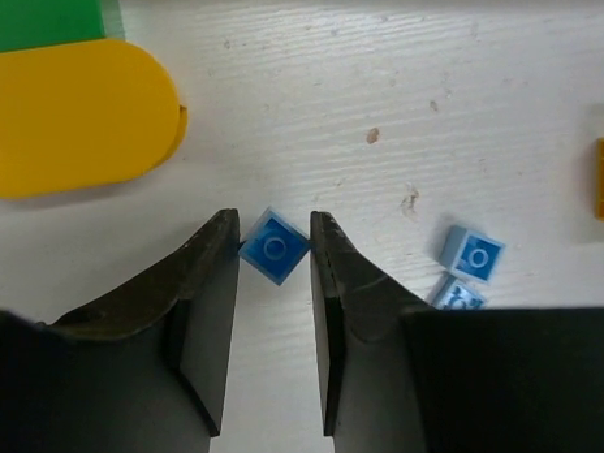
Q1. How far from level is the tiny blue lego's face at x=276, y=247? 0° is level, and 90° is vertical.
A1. 6 degrees

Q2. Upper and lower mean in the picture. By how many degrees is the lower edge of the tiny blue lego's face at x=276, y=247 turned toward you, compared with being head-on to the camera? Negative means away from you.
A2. -12

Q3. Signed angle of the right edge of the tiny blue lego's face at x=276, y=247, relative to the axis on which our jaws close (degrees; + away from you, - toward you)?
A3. 2

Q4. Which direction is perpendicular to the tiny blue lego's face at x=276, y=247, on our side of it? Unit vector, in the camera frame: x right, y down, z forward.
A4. [0.04, 0.17, -0.98]

